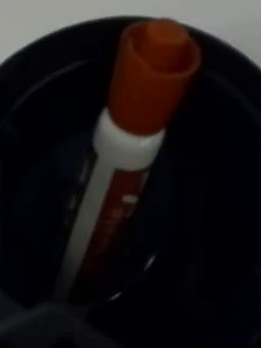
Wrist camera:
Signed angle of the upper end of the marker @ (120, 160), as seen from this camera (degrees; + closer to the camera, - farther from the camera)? 41
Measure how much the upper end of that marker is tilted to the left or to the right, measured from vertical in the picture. 21° to the right
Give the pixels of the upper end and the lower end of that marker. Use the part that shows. (173, 21) and (66, 302)
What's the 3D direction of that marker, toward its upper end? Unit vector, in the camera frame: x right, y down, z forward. x=0.28, y=-0.71, z=-0.64
